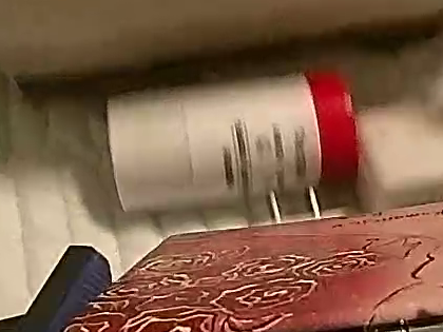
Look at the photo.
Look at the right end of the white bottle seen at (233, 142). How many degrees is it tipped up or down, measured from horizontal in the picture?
up by 9 deg
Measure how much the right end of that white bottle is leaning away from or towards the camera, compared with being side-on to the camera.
away from the camera by 3 deg
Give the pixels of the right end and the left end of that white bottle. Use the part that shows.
(355, 123) and (111, 161)
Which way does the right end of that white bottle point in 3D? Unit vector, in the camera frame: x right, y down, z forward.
x=0.99, y=-0.16, z=0.03
